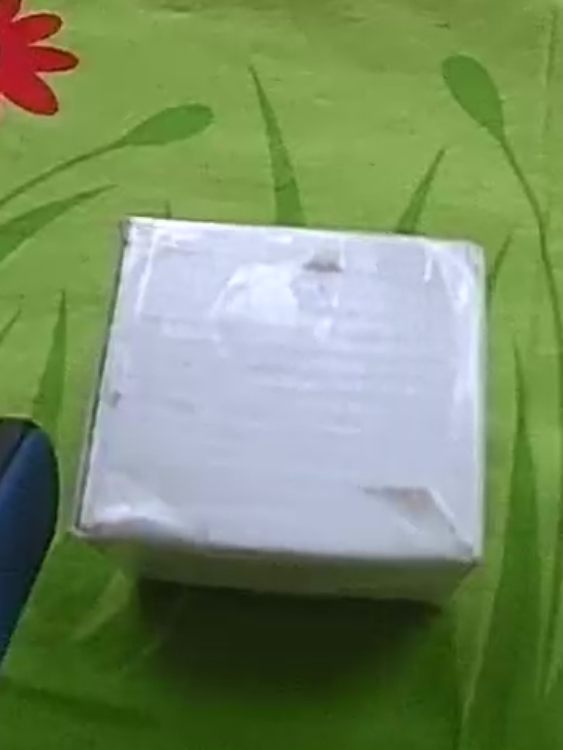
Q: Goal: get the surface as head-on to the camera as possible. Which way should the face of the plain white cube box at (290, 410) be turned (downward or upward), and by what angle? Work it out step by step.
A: Normal (right, down, forward): (-0.02, -0.31, -0.95)
Result: Turn it 16 degrees downward
